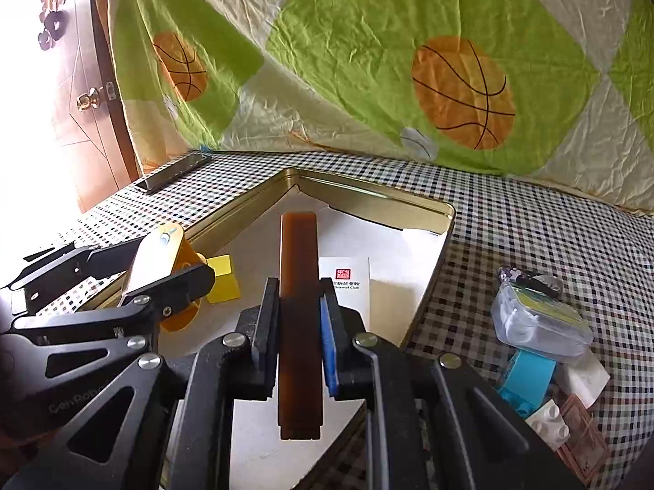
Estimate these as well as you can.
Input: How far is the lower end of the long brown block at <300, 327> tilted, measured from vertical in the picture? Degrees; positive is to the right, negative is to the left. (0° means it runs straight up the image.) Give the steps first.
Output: Ends: lower <302, 440>; upper <298, 212>
Result: 1
